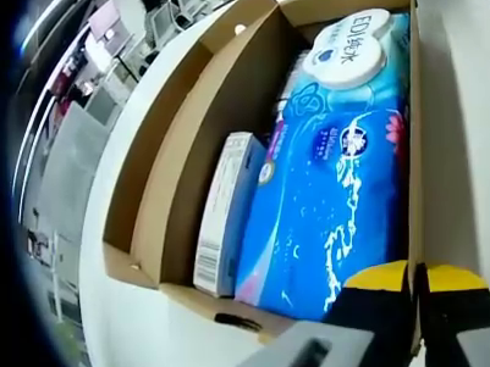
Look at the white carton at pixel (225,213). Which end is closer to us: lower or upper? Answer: lower
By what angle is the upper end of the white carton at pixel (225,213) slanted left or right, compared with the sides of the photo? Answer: right by 12 deg
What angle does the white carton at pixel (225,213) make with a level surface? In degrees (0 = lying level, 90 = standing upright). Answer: 0 deg
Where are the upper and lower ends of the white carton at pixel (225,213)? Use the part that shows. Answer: (248,132) and (214,296)
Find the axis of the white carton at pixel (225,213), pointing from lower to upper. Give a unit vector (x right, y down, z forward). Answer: (0.26, -0.91, 0.32)
